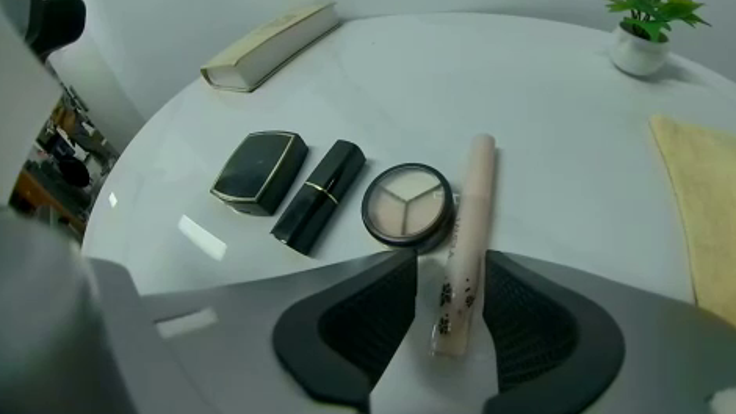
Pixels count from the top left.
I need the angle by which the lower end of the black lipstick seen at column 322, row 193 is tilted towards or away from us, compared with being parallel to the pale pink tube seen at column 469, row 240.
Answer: 6 degrees away
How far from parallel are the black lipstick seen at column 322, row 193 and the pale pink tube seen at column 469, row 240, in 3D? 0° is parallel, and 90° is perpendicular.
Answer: 8 degrees
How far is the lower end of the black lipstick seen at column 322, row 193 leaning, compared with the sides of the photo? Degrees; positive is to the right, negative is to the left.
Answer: -33
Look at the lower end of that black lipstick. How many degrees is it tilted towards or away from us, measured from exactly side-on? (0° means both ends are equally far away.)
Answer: 11 degrees towards
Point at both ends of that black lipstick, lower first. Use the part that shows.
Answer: column 288, row 246 and column 355, row 145
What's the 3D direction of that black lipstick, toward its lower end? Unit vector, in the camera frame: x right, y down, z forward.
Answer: [-0.47, 0.85, -0.23]
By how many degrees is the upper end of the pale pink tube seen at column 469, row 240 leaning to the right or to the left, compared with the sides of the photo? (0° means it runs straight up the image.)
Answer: 10 degrees right
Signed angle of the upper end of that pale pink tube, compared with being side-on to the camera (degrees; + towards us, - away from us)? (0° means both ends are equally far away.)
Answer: -20
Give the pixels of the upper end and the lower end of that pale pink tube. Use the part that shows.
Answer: column 485, row 135 and column 448, row 356
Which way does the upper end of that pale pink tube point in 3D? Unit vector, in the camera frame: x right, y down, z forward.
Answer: [0.36, -0.88, 0.30]
